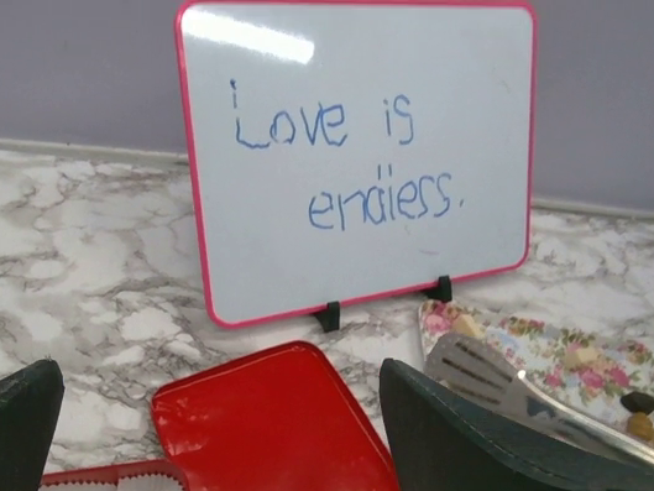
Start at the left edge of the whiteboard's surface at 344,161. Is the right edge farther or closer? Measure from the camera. farther
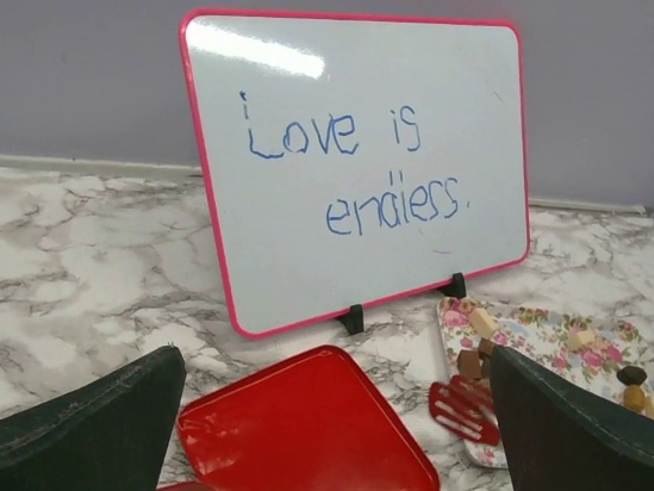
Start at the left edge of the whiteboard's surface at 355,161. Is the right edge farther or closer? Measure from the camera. farther
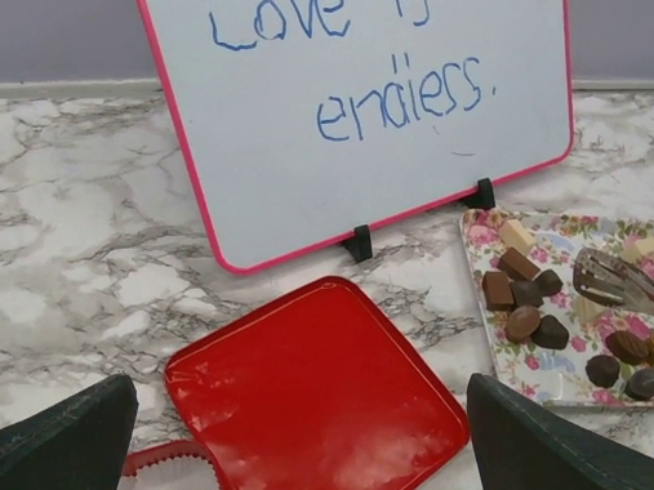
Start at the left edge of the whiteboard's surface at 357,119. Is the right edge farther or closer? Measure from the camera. farther
